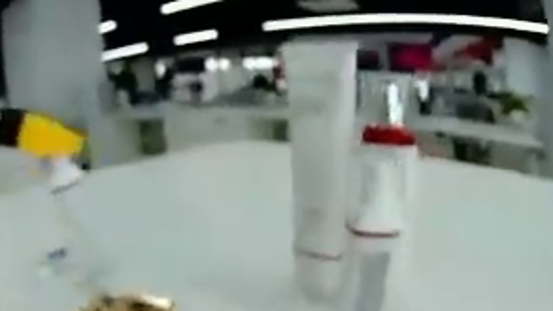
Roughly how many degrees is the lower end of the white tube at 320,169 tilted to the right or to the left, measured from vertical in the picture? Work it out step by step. Ends: lower 313,296; upper 316,41
Result: To the left by 1°
